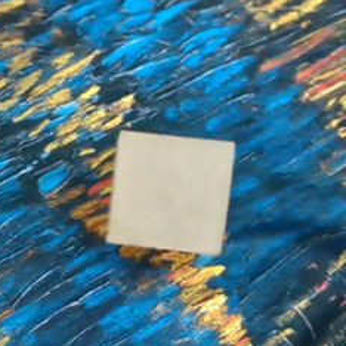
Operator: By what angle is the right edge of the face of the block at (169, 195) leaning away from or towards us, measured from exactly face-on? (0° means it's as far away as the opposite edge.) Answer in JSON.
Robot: {"direction": "away", "degrees": 7}
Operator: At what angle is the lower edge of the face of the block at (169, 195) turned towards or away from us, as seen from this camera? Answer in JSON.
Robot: {"direction": "towards", "degrees": 2}
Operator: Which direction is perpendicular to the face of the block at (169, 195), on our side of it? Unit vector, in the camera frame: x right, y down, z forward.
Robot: x=0.12, y=-0.06, z=-0.99
